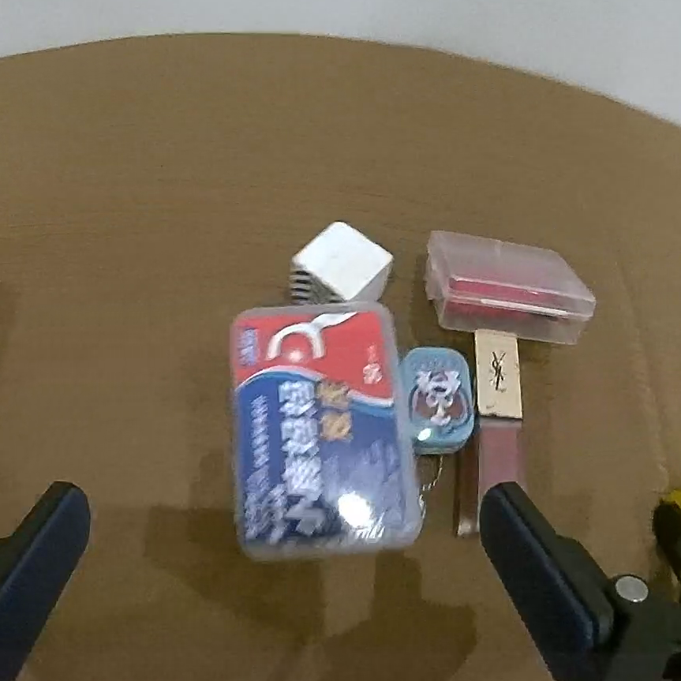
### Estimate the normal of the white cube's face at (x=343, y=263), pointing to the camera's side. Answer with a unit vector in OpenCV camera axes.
(0.13, -0.43, -0.89)

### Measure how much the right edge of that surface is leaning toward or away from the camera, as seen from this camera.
9° away from the camera.

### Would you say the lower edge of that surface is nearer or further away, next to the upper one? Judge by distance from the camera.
Nearer.

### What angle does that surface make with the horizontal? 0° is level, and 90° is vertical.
1°.

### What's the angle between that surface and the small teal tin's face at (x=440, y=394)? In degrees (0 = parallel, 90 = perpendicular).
3°.

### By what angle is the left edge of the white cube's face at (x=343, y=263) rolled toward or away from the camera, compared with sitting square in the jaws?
1° toward the camera.

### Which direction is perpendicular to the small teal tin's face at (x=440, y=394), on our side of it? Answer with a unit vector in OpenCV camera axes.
(0.17, -0.41, -0.89)

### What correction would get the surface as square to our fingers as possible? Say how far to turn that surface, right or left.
Turn it 4° left.

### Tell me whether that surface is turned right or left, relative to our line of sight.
Right.

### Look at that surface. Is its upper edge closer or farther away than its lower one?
Farther away.

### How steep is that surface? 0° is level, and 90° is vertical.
2°.

